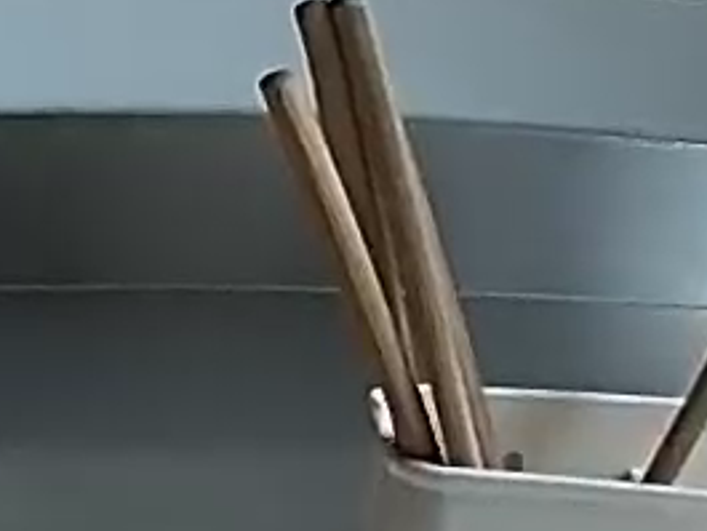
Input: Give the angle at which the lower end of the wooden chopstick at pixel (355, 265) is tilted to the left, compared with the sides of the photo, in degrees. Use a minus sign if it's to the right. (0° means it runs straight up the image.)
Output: -21
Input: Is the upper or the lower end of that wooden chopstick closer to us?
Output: Upper
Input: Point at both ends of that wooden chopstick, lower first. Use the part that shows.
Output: (429, 461) and (276, 71)
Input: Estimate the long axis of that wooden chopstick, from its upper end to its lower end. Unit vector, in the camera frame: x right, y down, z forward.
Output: (0.31, 0.83, 0.47)
